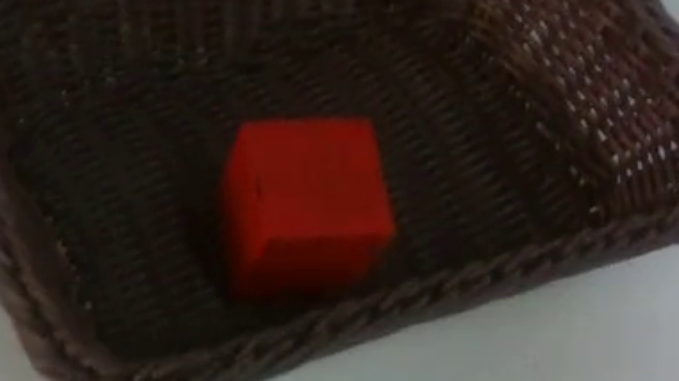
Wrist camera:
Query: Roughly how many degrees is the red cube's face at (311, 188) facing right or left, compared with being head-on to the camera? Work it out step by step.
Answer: Normal (right, down, forward): (0.27, -0.51, -0.82)
Result: 17 degrees right
